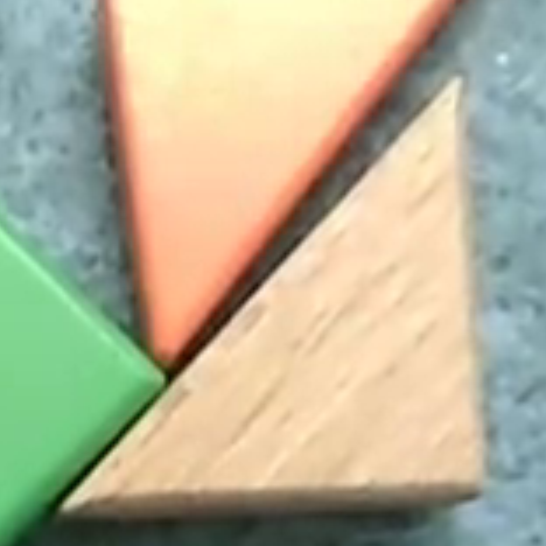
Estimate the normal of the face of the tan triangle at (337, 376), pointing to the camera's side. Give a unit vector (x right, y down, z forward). [0.19, -0.31, -0.93]
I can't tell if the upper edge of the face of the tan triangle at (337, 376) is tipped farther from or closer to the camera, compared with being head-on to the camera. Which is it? farther
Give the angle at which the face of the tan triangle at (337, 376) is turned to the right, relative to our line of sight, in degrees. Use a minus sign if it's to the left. 14
